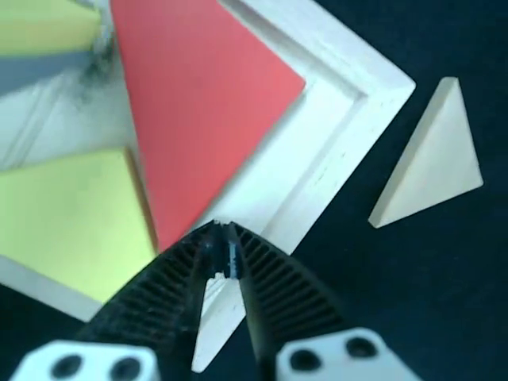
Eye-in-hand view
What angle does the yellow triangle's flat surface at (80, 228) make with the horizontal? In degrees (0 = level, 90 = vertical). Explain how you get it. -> Normal (right, down, forward): (0.03, 0.33, -0.94)
Up: (0.04, 0.33, -0.94)
Result: 1°
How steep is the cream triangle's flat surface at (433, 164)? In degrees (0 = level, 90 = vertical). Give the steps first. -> Normal (right, down, forward): (0.04, 0.31, -0.95)
Up: (0.04, 0.33, -0.94)
Result: 1°
